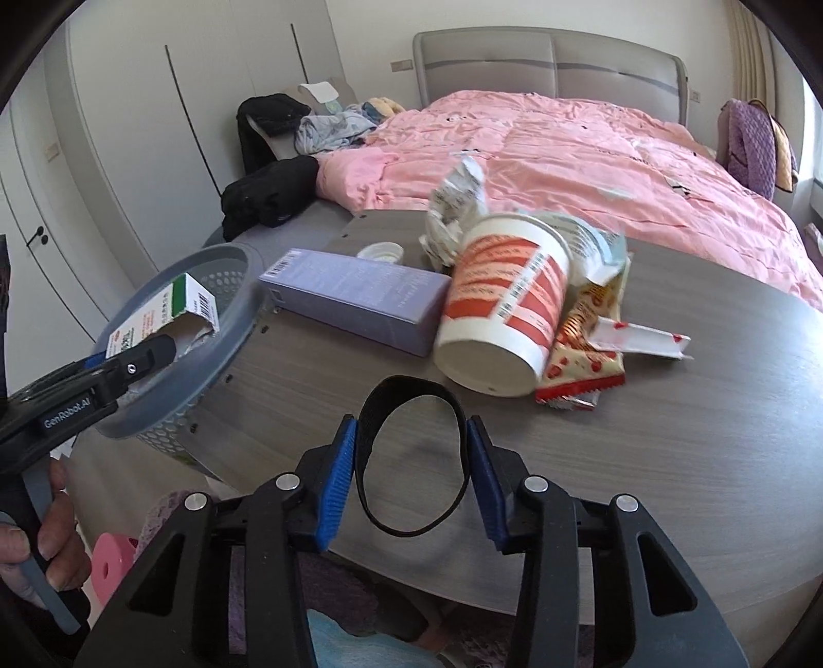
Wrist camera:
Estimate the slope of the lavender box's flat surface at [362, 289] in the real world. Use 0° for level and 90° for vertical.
1°.

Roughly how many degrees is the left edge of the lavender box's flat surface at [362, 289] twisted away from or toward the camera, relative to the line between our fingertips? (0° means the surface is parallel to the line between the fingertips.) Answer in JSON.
{"direction": "away", "degrees": 10}

